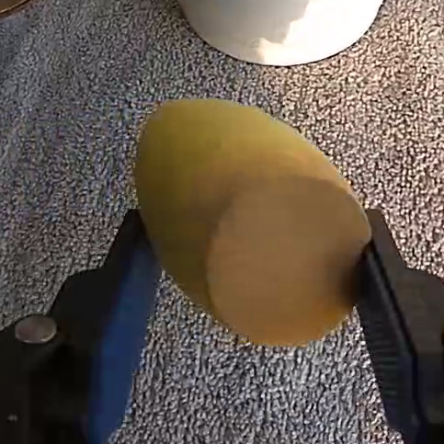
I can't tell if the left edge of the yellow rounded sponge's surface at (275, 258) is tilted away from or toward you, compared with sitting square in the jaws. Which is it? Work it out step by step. Normal (right, down, forward): [0.26, 0.30, -0.92]
Line between the fingertips: [1.00, 0.01, -0.05]
Result: toward
